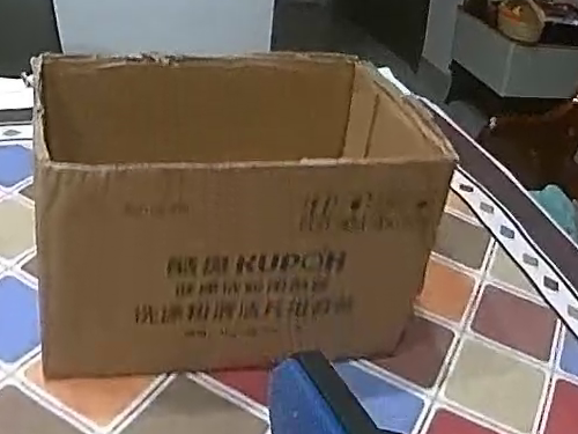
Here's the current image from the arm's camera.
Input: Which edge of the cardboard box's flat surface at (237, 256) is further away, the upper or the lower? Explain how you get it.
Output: Normal (right, down, forward): [0.28, 0.57, -0.77]
Result: the lower edge
